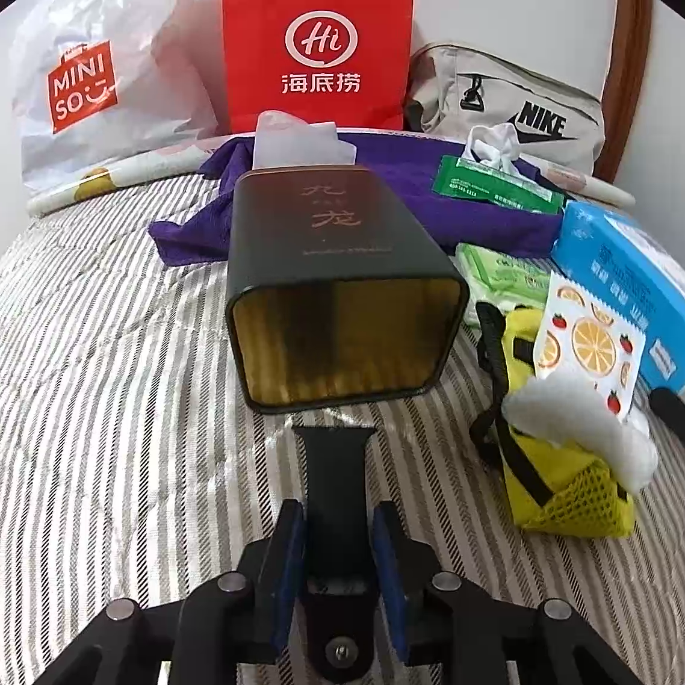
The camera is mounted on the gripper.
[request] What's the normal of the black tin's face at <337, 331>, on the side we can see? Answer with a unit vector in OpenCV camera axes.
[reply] x=0.20, y=0.68, z=-0.70
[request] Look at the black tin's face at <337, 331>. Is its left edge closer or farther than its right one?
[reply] Closer.
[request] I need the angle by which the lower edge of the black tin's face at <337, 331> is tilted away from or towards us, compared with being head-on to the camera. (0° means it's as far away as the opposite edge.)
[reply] Away by 42°.
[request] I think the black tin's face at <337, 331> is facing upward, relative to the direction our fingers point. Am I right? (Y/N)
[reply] N
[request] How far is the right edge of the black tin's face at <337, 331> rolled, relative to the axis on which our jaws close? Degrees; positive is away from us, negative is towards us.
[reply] 11
